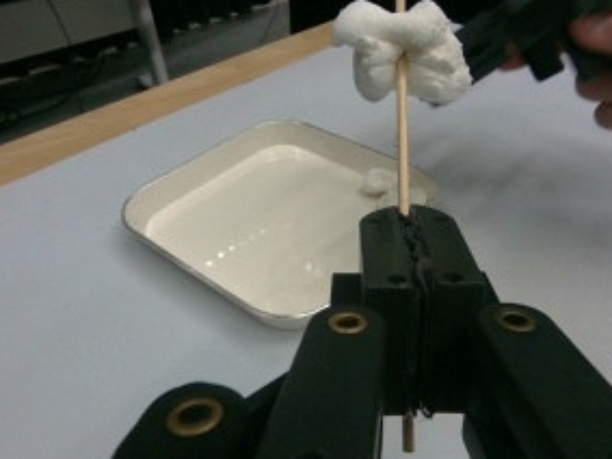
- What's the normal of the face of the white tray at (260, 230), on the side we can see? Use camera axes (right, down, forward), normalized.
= (-0.05, -0.74, -0.67)
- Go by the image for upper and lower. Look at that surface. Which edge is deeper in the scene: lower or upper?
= Upper
